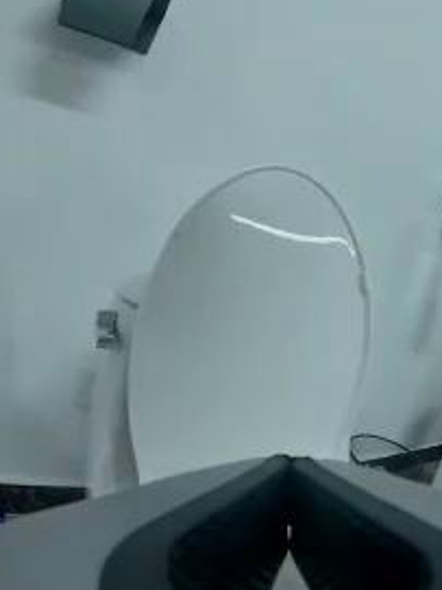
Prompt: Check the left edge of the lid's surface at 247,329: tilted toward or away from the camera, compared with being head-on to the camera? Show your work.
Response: Normal (right, down, forward): (0.38, 0.05, -0.93)
Result: toward

